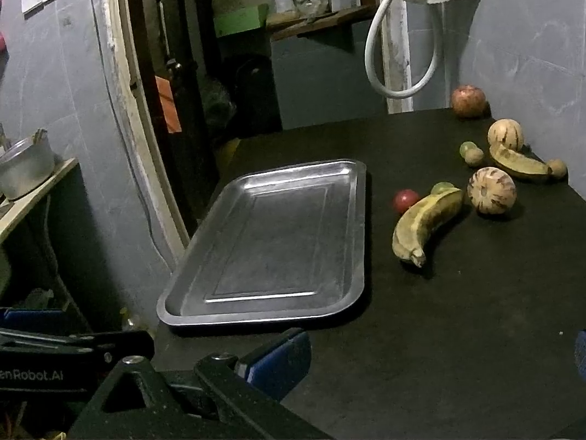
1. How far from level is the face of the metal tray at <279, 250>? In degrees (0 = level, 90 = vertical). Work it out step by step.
Normal (right, down, forward): [-0.23, -0.84, -0.49]
Up: [-0.23, -0.84, -0.48]
Result: 0 degrees
